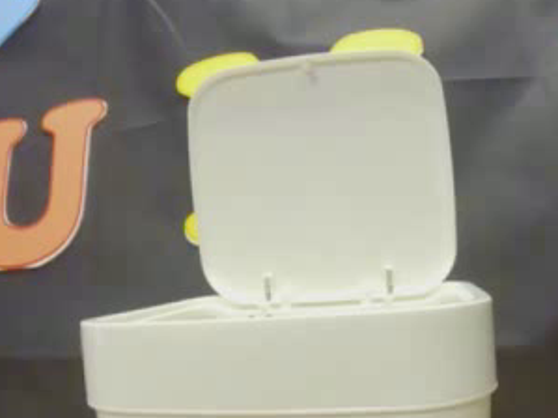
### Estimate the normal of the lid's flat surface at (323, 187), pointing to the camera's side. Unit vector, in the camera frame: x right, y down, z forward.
x=-0.32, y=-0.05, z=-0.95

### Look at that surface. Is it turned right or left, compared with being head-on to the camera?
Left.

